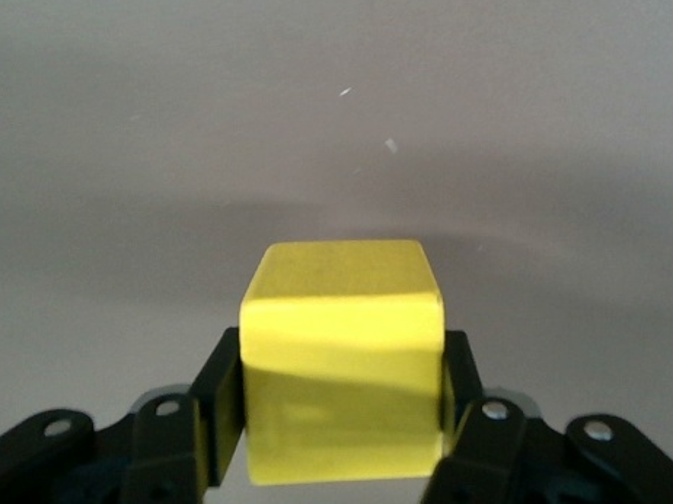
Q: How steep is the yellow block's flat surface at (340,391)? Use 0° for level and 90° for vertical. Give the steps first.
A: Normal (right, down, forward): (0.00, 0.26, -0.97)
Up: (-0.08, 0.38, -0.92)
Result: 9 deg
